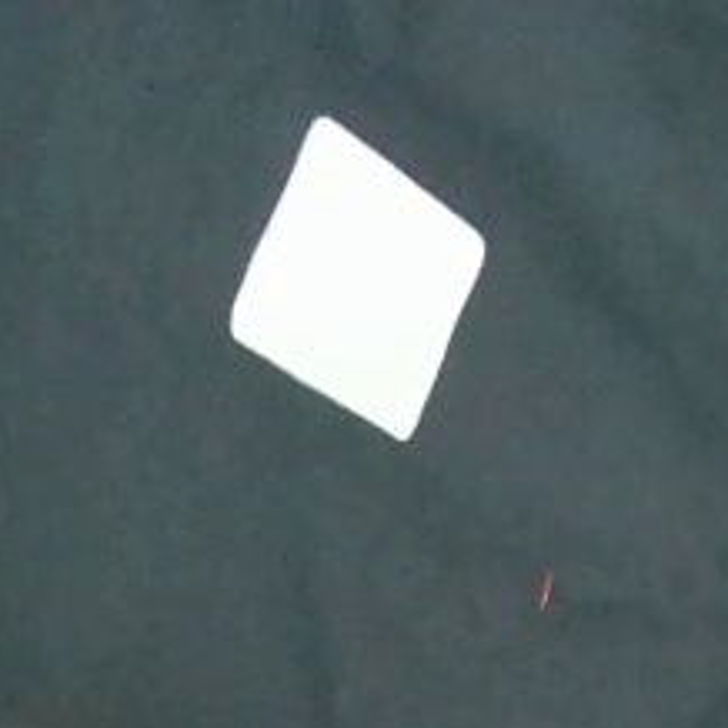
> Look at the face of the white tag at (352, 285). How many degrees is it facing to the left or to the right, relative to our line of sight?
28° right
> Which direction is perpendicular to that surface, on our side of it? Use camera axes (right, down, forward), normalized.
x=0.48, y=-0.05, z=-0.88
